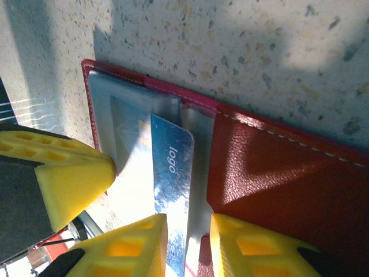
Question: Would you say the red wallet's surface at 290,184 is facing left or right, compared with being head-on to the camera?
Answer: Left

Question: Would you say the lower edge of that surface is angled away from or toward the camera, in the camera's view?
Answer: Away

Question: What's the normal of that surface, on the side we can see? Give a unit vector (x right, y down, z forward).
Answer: (-0.68, 0.32, -0.66)

